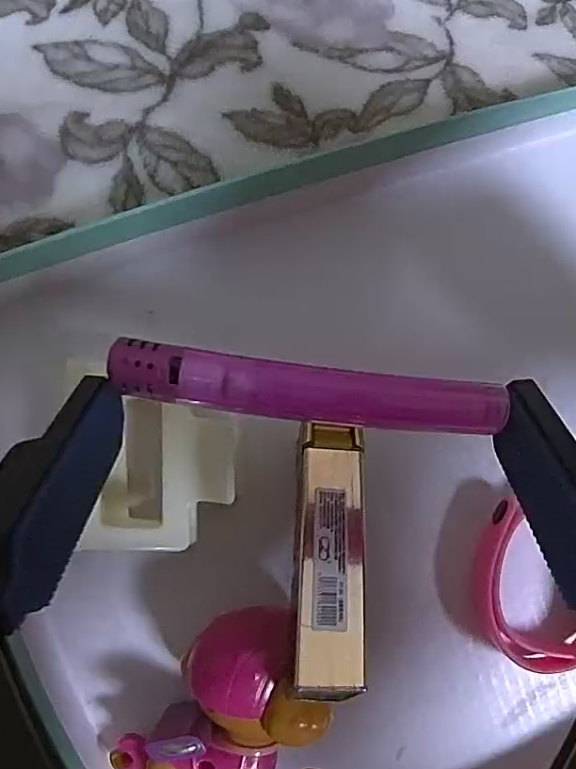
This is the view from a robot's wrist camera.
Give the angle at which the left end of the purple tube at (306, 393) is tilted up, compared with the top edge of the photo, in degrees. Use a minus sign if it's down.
7
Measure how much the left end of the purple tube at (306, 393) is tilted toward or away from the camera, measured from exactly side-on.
4 degrees toward the camera
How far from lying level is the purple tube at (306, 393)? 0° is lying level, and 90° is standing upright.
0 degrees
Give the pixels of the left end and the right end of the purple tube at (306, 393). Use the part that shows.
(107, 360) and (508, 412)
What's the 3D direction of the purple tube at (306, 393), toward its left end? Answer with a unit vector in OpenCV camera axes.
(-0.99, -0.14, -0.03)
